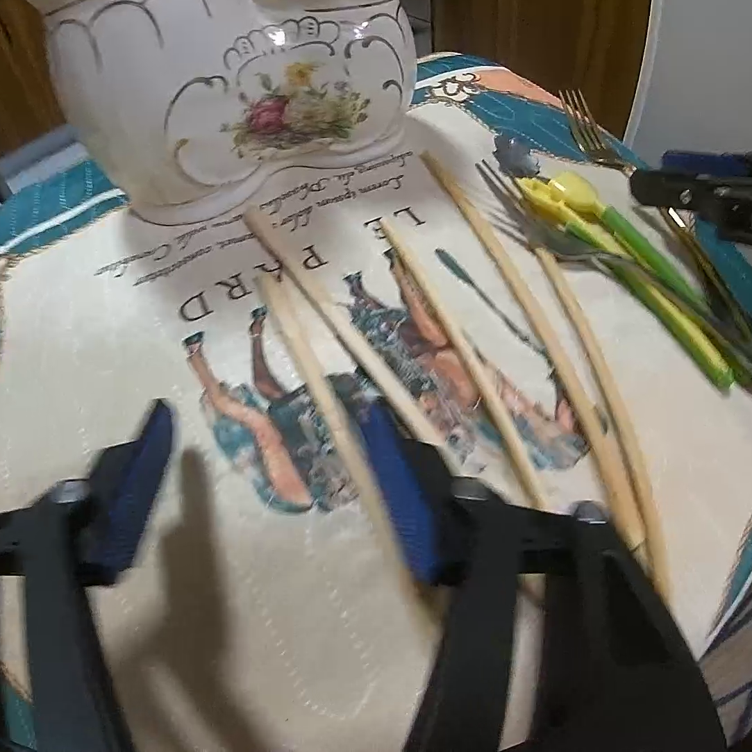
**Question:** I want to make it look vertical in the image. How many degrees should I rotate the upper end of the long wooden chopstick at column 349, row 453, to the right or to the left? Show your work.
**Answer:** Ends: upper column 264, row 273; lower column 431, row 630
Result: Turn it right by 25°.

